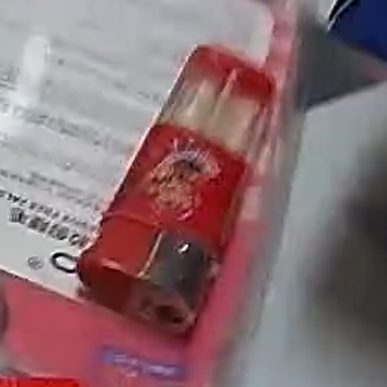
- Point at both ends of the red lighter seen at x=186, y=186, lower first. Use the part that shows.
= x=130, y=317 and x=238, y=55
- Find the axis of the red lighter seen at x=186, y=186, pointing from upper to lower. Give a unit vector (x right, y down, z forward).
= [-0.27, 0.64, -0.72]
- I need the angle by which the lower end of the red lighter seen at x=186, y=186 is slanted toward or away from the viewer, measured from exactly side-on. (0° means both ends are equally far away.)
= Toward the viewer by 47°.
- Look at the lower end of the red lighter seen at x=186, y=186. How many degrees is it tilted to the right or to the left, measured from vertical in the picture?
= To the left by 22°.
